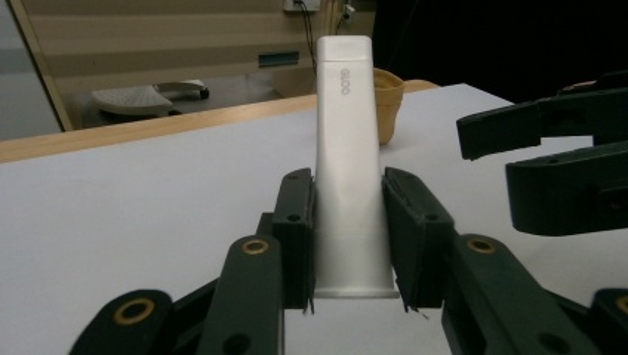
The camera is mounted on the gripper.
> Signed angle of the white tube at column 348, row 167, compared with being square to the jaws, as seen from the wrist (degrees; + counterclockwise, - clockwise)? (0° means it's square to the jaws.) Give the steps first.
Ends: upper column 342, row 35; lower column 354, row 296
Axis, lower to upper (right, down, forward): [-0.01, -0.94, 0.34]
Fingers: [0.00, -0.30, 0.95]
Result: 0
